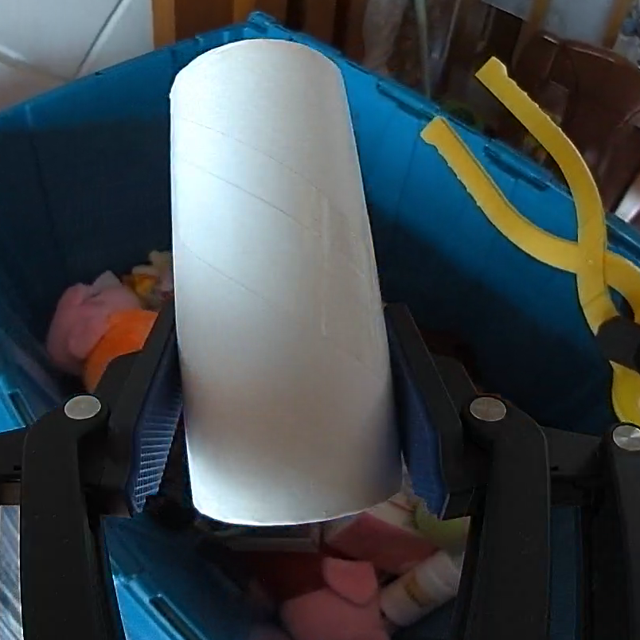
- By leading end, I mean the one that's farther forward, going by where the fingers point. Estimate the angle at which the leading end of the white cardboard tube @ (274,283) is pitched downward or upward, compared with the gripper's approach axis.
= 53° upward
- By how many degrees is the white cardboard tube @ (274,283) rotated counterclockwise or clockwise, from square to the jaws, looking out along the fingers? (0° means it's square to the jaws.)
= 9° counterclockwise
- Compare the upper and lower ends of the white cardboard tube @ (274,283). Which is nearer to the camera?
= The lower end
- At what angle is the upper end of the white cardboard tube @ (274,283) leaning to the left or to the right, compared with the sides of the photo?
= 7° to the left
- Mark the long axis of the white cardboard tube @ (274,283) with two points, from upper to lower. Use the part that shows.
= (246,40) and (306,522)
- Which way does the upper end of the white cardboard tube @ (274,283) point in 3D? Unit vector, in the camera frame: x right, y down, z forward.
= [-0.14, -0.99, 0.09]
